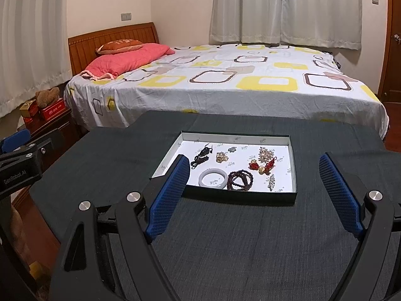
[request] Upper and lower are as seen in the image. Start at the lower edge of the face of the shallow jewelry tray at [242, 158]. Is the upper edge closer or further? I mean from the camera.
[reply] further
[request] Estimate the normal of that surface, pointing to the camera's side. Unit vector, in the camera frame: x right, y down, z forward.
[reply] (-0.16, -0.79, -0.60)
